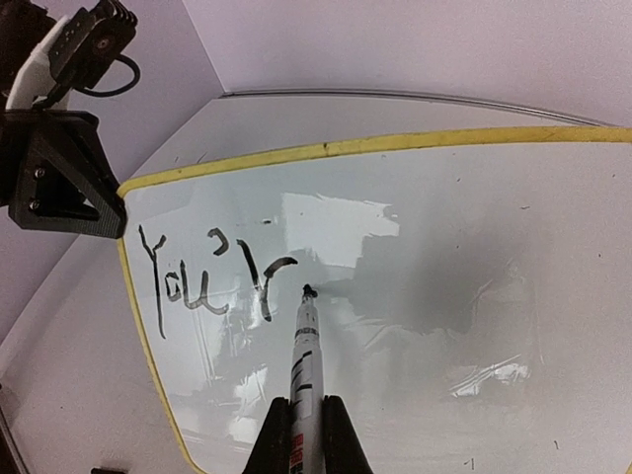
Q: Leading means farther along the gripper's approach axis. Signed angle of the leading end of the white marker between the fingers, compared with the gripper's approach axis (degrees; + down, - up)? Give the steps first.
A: Ends: upper <307, 284>; lower <306, 473>
Axis, lower to upper (right, down, forward): [-0.02, -0.41, 0.91]
Fingers: [-0.02, -0.44, 0.90]
Result: 2
